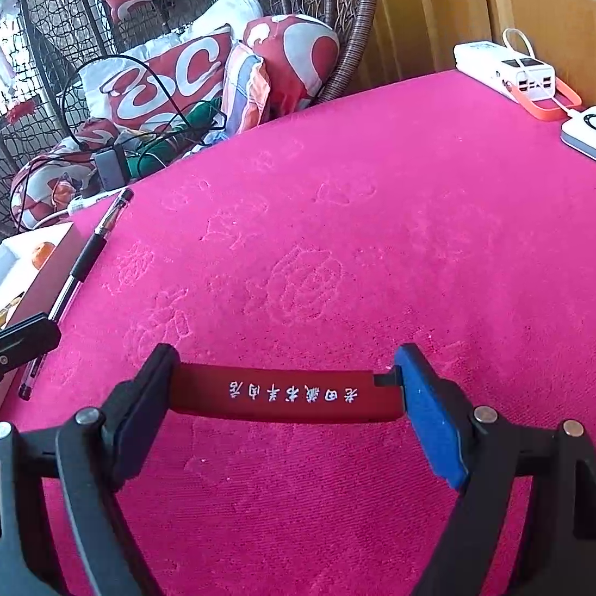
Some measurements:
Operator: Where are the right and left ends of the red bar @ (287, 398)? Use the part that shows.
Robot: (404, 398) and (170, 385)
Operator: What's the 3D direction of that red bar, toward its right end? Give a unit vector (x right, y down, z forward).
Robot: (1.00, 0.05, 0.00)
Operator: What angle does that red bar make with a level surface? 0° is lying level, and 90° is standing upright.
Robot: 19 degrees
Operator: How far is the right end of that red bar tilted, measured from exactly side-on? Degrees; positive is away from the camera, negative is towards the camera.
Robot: -1
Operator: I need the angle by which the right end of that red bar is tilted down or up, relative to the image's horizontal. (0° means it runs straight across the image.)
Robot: Down by 3 degrees
